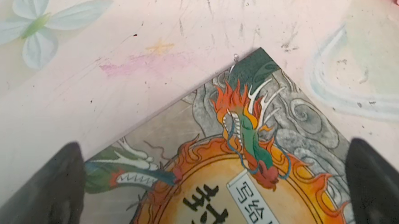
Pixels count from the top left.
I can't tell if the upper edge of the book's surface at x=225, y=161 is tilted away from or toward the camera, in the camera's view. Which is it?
Away from the camera.
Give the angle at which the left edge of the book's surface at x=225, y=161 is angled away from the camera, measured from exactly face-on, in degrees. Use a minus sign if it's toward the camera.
1
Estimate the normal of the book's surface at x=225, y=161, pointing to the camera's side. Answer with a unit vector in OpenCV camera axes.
x=-0.08, y=-0.49, z=-0.87
